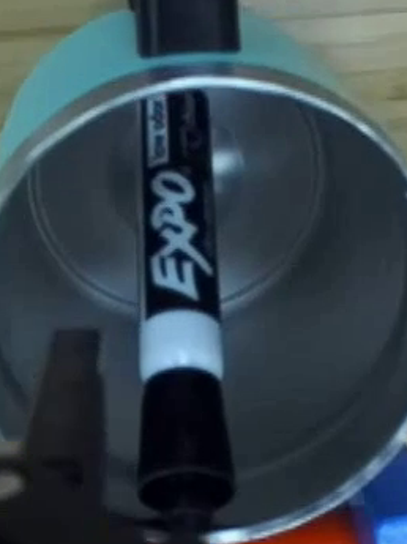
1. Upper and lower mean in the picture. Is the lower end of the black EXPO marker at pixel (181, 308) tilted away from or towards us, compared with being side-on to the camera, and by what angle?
towards by 32 degrees
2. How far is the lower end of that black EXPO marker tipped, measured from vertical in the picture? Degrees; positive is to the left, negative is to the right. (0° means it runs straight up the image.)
-1
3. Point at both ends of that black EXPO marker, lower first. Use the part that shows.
(185, 531) and (178, 90)
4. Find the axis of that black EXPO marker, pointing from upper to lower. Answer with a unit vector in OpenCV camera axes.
[0.03, 0.84, -0.54]
